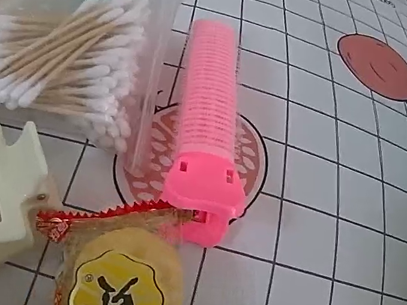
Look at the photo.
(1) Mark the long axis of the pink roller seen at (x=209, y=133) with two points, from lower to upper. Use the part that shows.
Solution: (x=198, y=247) and (x=213, y=20)
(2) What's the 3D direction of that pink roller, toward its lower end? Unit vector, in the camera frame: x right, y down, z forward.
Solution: x=-0.08, y=0.82, z=-0.57
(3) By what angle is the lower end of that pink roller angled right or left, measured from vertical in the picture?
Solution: Left by 4°
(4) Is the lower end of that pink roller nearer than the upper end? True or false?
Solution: True
